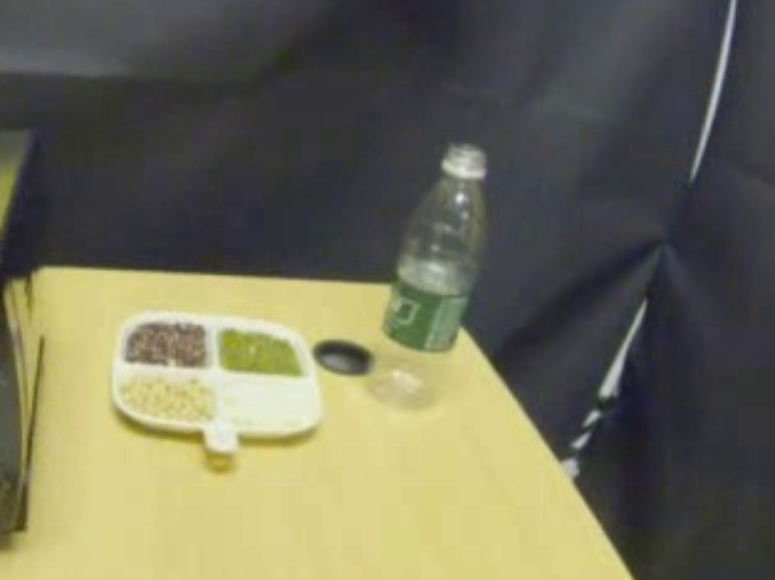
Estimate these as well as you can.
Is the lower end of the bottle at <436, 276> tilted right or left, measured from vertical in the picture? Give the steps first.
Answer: Ends: lower <397, 405>; upper <468, 144>
Result: Left.
